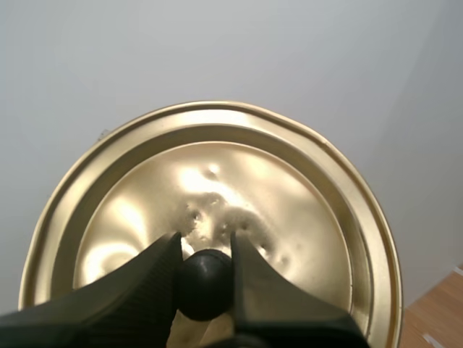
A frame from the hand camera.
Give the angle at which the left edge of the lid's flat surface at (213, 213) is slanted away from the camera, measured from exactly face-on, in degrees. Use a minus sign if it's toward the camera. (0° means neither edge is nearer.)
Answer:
6
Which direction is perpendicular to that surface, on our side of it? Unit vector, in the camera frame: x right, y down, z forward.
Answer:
[-0.05, -0.18, -0.98]
